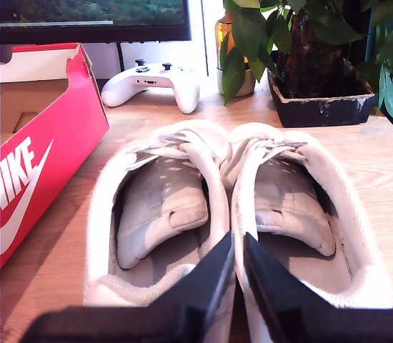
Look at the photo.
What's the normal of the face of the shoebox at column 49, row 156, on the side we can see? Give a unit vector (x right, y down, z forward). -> (0.99, 0.09, -0.12)
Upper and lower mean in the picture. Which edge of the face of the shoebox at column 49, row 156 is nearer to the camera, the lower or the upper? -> The upper edge
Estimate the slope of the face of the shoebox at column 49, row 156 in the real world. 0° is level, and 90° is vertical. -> 83 degrees
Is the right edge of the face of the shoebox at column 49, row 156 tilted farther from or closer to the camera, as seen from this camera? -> Farther from the camera
